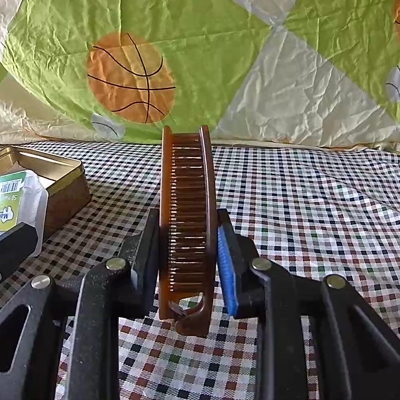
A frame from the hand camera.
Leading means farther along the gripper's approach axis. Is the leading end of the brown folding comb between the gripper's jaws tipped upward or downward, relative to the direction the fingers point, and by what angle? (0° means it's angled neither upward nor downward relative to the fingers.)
56 deg up
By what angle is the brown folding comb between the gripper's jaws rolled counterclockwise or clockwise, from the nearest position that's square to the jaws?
0 deg
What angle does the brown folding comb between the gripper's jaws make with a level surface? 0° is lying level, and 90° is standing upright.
47 deg
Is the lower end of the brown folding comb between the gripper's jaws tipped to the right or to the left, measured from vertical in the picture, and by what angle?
0 deg
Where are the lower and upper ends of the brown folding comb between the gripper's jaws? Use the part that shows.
(x=187, y=337) and (x=188, y=125)
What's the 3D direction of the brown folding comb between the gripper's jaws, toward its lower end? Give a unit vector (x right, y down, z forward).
(0.01, 0.99, -0.14)
